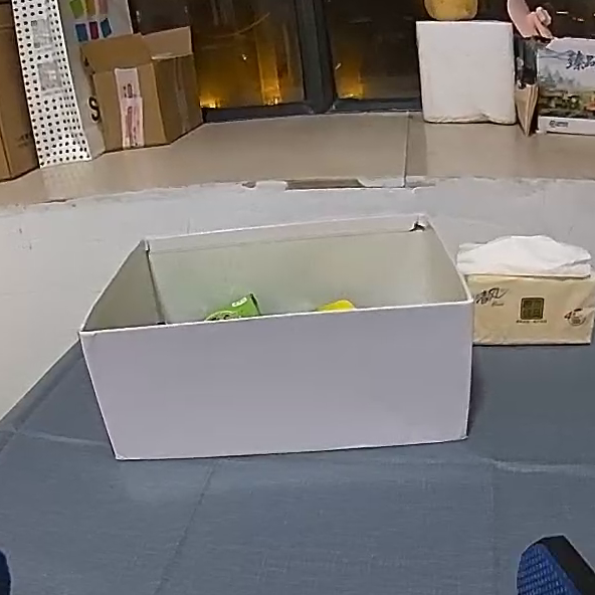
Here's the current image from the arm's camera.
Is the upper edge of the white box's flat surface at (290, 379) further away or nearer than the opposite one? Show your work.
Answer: Normal (right, down, forward): x=-0.01, y=0.43, z=-0.90
Result: nearer
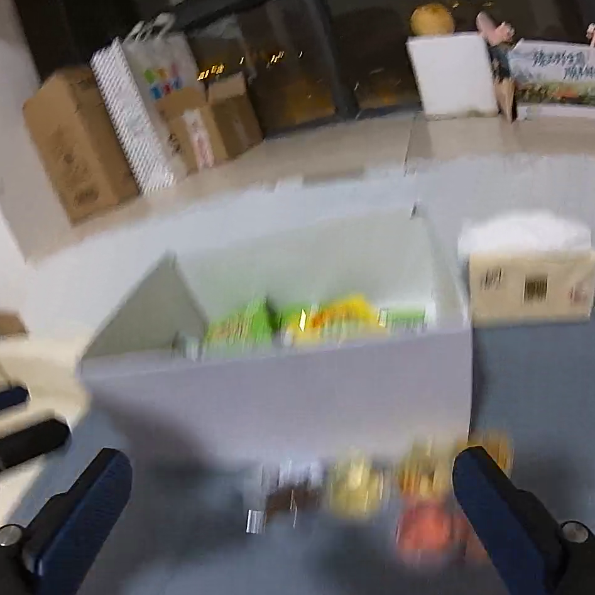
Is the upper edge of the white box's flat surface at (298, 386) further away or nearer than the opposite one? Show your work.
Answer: Normal (right, down, forward): x=-0.14, y=0.54, z=-0.83
Result: nearer
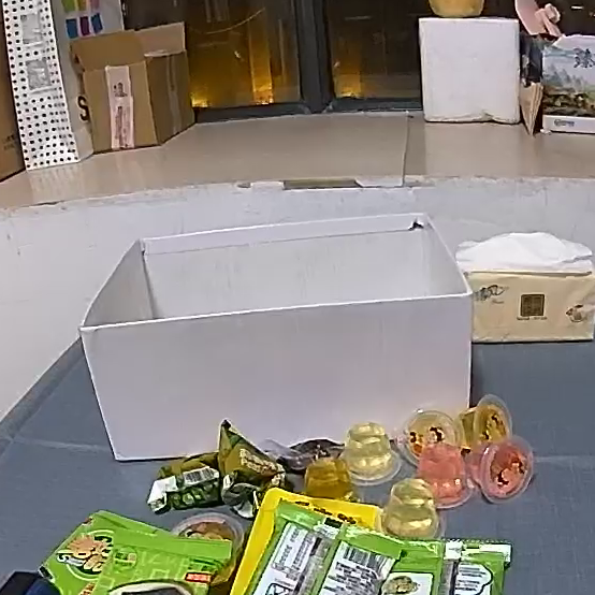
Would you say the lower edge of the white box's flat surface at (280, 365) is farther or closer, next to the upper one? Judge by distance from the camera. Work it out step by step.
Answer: Normal (right, down, forward): x=0.00, y=0.41, z=-0.91
Result: farther
